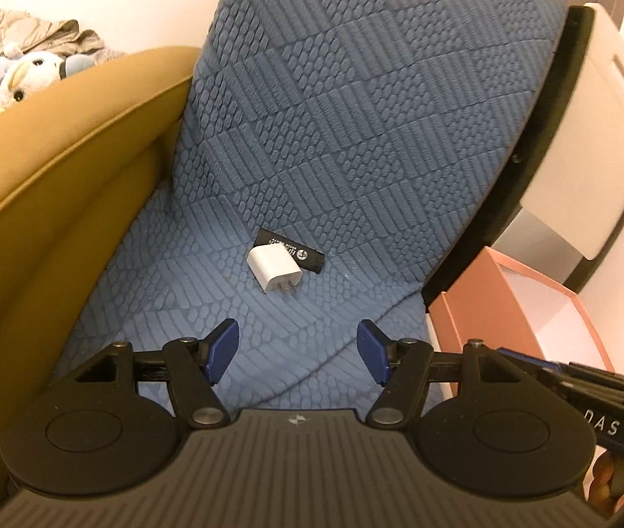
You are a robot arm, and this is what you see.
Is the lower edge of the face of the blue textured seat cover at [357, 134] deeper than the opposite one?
Yes

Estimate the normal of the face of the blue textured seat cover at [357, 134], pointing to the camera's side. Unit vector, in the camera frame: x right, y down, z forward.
x=0.00, y=0.60, z=-0.80

